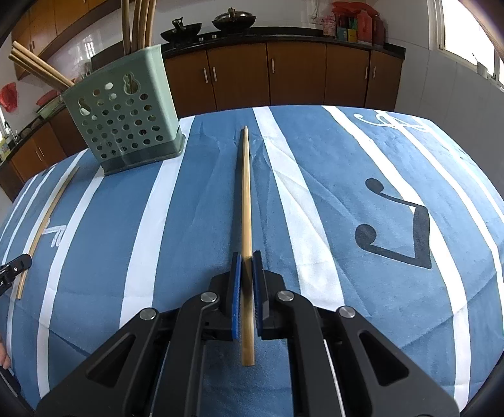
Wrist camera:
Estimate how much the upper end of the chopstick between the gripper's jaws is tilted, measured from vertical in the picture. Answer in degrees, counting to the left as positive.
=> 0
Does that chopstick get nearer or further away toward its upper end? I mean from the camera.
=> Further away.
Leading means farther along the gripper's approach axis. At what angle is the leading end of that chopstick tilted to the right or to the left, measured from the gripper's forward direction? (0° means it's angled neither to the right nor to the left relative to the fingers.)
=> Left by 1°.
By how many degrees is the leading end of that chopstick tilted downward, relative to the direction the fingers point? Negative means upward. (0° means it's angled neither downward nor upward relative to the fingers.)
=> -35
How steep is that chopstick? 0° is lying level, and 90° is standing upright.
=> 1°.
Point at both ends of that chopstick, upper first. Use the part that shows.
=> (245, 126) and (247, 365)
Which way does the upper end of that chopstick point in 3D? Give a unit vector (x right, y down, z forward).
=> [-0.02, -0.76, 0.65]
